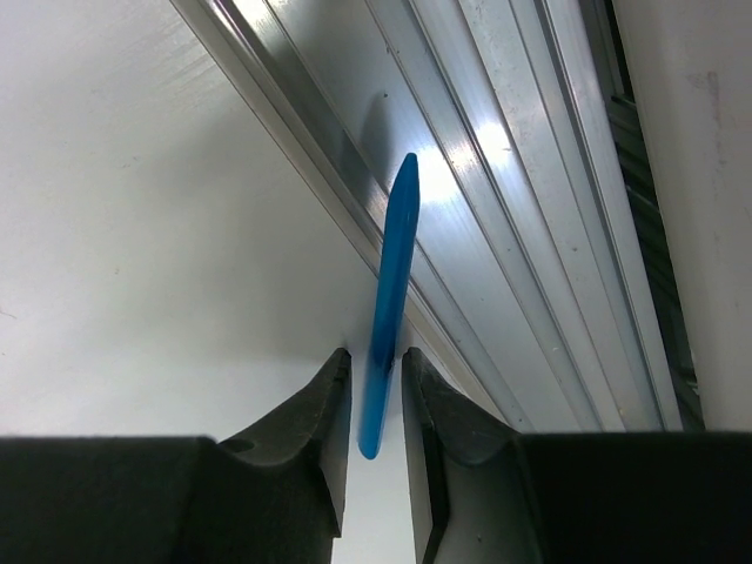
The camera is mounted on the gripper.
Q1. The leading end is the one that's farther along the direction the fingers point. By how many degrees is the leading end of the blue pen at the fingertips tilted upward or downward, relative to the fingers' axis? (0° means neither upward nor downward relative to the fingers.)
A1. 71° upward.

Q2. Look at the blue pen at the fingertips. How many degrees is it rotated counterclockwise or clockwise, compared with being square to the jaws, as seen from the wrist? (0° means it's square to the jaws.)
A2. 7° clockwise.

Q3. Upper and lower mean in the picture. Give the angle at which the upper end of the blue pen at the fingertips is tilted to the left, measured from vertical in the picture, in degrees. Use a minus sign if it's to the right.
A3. -8

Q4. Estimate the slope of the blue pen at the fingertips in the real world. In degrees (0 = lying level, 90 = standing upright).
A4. 6°.

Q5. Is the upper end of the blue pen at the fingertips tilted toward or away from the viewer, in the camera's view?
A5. Toward the viewer.

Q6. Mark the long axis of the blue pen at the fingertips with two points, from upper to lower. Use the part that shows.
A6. (410, 153) and (367, 458)

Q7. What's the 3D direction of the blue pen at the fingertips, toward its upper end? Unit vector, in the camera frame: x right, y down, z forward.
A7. [0.10, -0.87, -0.48]

